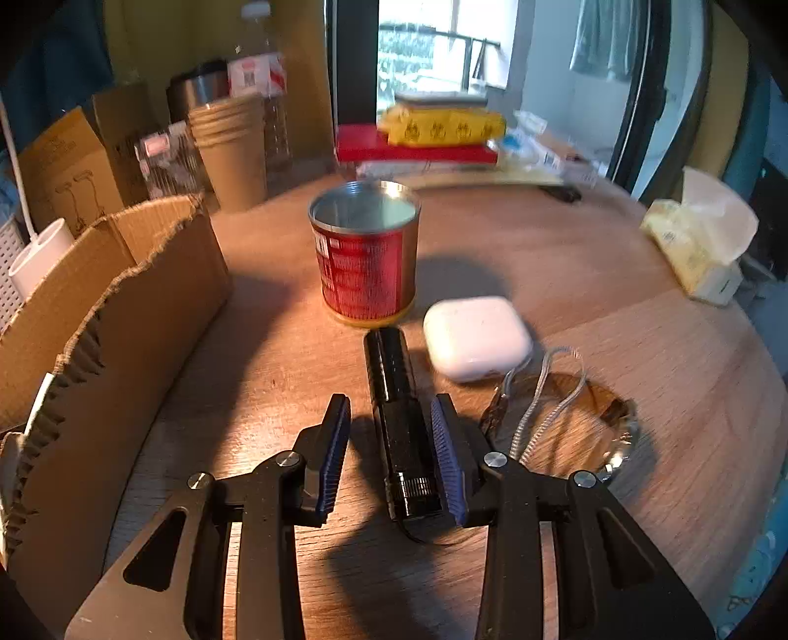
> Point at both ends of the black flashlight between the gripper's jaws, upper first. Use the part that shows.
[382, 327] and [417, 517]
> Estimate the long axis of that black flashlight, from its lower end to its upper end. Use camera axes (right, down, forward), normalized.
(-0.16, -0.75, 0.65)
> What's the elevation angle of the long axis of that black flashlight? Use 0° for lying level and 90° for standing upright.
0 degrees.
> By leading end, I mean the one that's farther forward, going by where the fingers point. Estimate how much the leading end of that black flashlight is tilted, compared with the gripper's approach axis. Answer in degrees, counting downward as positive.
-34
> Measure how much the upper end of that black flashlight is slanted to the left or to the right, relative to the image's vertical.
10 degrees left.
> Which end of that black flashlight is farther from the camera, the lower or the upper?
Upper.
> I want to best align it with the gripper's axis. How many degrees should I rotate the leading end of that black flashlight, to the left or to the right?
Turn it 10 degrees right.
